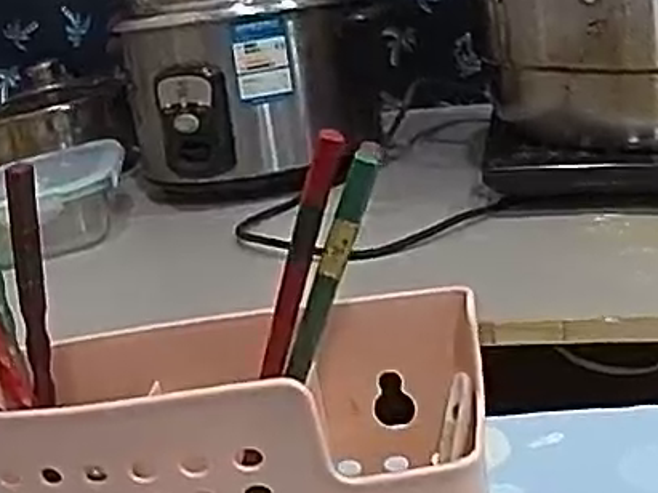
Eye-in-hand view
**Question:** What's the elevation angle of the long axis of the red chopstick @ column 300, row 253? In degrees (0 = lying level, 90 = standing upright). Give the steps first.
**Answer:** Ends: upper column 333, row 128; lower column 269, row 379
Axis, lower to upper (right, down, forward): x=0.23, y=-0.87, z=-0.43
Up: x=-0.17, y=-0.94, z=-0.30
Result: 66 deg

